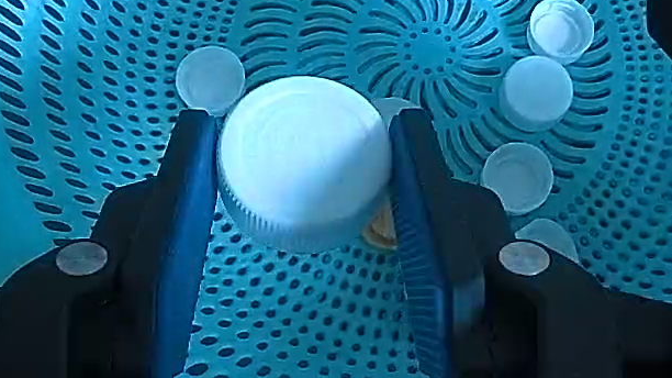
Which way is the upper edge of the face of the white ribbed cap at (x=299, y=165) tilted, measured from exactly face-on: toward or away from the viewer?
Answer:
away from the viewer
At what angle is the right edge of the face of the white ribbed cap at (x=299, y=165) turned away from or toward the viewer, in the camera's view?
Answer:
away from the viewer by 2°
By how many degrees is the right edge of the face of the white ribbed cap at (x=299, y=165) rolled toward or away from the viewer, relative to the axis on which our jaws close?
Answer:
0°
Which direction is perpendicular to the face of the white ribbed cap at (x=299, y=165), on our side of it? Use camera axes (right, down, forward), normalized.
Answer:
x=0.07, y=-0.32, z=-0.95
